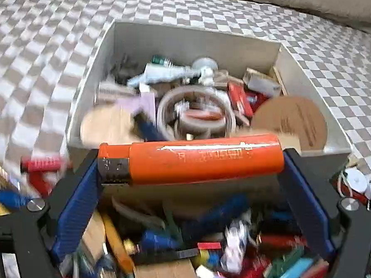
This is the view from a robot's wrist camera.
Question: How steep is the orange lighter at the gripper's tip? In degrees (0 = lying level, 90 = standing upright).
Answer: 10°

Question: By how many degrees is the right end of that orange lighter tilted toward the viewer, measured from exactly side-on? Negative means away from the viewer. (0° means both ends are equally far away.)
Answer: -6

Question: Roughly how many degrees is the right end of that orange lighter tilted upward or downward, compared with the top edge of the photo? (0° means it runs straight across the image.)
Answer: 4° up

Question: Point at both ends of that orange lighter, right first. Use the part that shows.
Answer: column 282, row 151 and column 97, row 165

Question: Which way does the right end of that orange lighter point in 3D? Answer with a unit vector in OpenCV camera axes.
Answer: x=1.00, y=-0.07, z=0.07

